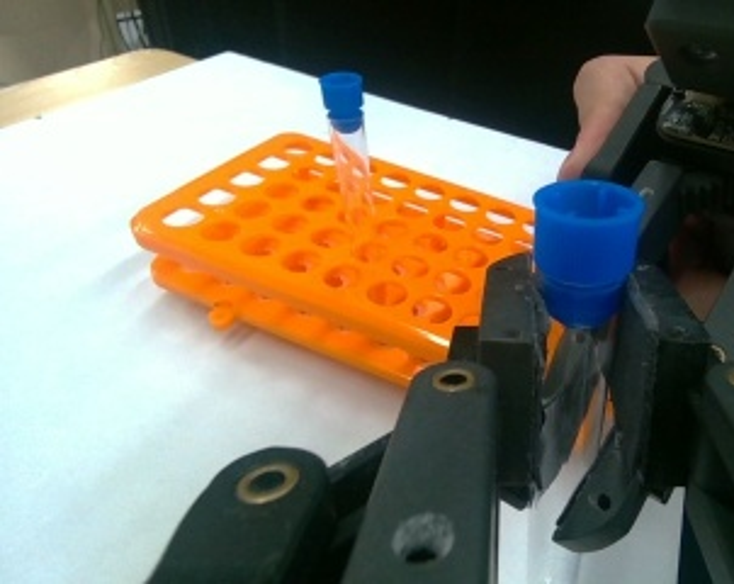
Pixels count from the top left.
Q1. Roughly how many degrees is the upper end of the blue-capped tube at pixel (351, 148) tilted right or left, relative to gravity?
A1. 6° left

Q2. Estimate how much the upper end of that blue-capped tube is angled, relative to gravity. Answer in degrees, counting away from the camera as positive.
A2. -1

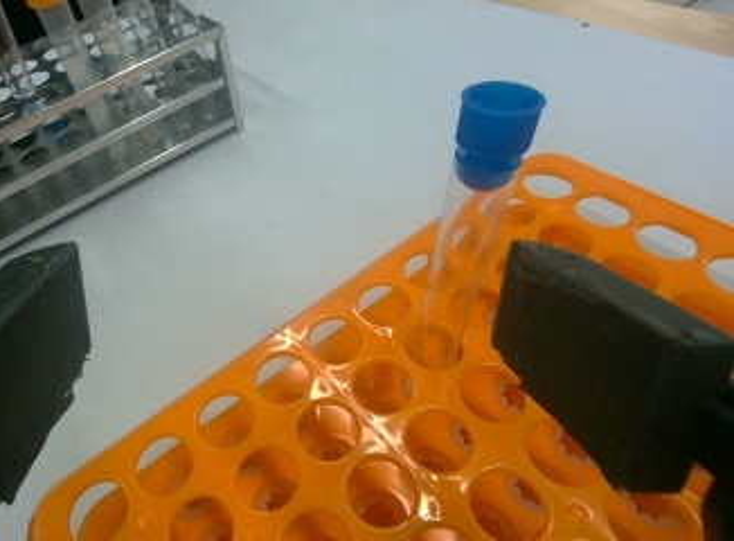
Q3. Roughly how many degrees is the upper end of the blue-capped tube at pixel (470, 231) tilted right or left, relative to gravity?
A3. 1° right

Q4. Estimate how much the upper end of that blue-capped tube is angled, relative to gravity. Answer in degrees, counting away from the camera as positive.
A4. 1

